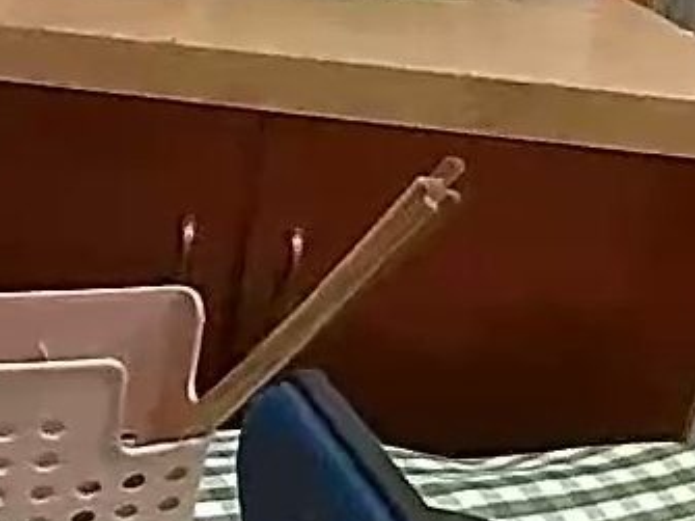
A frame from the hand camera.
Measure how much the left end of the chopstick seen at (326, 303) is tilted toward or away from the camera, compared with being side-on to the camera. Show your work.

Ends: left (181, 435); right (464, 163)
Axis, right to left (right, down, forward): [-0.67, 0.64, 0.37]
Result: 24 deg away.

